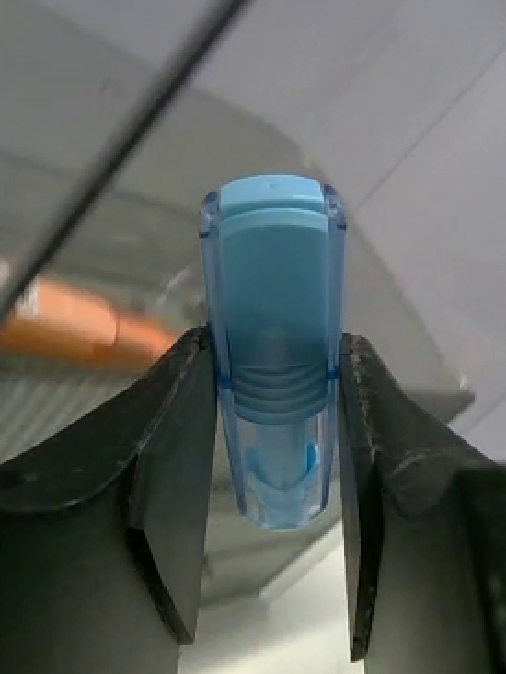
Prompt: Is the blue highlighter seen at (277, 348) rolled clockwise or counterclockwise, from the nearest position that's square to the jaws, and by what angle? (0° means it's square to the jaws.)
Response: 0 deg.

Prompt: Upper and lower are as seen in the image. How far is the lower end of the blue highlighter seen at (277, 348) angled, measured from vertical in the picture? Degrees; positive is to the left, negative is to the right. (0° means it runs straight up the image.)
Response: -1

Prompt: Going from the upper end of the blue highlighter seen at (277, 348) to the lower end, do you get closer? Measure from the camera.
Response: No.

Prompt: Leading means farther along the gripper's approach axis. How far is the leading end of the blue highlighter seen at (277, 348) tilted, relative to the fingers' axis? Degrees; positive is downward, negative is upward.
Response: -70

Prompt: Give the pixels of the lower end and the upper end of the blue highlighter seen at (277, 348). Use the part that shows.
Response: (282, 529) and (273, 175)

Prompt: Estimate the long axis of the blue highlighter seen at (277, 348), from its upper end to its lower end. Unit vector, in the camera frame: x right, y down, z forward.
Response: [0.04, 0.81, 0.58]

